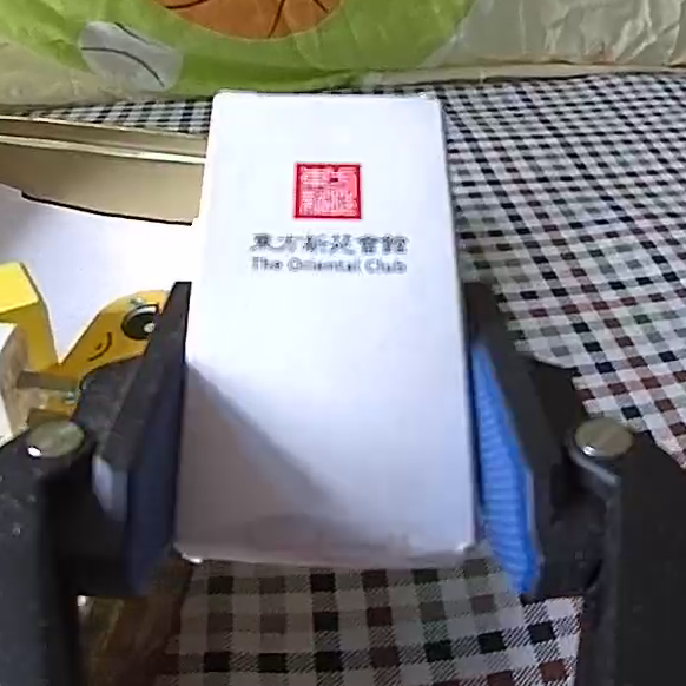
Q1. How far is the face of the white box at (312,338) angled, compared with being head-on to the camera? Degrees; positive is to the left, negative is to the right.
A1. -1

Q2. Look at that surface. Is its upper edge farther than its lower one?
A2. Yes.

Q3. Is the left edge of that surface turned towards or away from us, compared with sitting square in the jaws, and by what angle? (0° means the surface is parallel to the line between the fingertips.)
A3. 2 deg towards us.

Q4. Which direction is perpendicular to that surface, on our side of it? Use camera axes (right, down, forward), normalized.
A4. [0.06, -0.32, -0.95]

